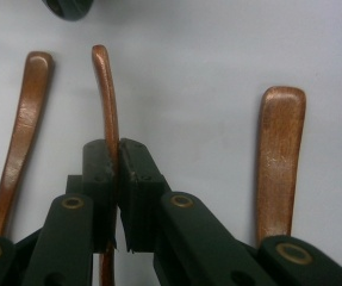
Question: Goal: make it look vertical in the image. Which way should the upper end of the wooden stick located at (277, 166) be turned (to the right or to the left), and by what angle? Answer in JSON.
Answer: {"turn": "left", "degrees": 4}

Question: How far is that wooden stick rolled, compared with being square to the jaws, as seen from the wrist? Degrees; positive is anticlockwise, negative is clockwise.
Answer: -8

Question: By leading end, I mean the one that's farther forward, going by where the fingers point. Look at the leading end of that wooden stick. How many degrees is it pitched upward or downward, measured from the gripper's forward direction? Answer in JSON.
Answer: {"direction": "up", "degrees": 68}

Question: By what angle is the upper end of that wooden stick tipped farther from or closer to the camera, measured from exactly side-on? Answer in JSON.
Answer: {"direction": "farther", "degrees": 4}

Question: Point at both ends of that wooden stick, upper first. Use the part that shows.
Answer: (283, 87) and (272, 246)

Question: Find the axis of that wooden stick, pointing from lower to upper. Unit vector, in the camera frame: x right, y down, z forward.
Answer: x=0.10, y=-0.99, z=0.11

